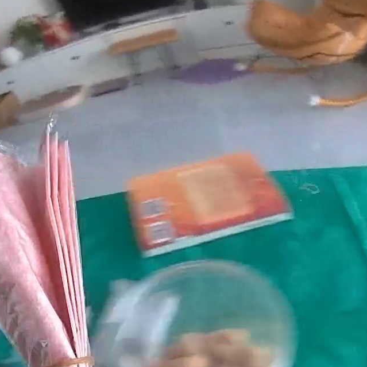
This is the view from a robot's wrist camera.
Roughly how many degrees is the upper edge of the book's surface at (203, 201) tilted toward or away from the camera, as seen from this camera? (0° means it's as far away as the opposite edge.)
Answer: 47 degrees away from the camera
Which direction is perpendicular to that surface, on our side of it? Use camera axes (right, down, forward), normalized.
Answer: (-0.15, -0.75, -0.64)
